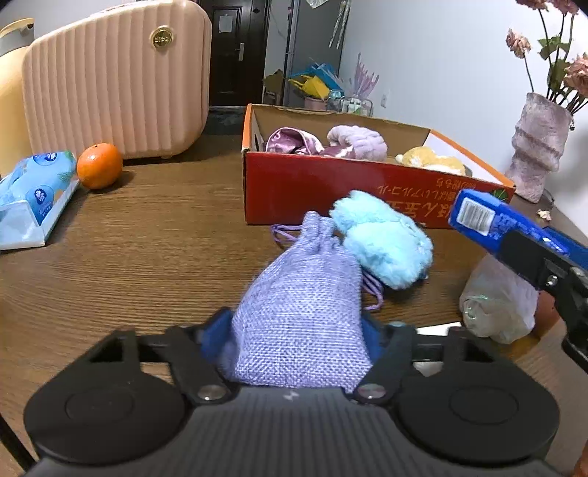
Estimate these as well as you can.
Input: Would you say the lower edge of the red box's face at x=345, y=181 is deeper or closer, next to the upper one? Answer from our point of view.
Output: deeper
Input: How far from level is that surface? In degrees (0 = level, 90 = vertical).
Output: 87 deg
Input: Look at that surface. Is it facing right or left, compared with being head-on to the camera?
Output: right
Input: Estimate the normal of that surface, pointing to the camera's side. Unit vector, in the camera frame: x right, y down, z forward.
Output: x=0.12, y=0.65, z=-0.75
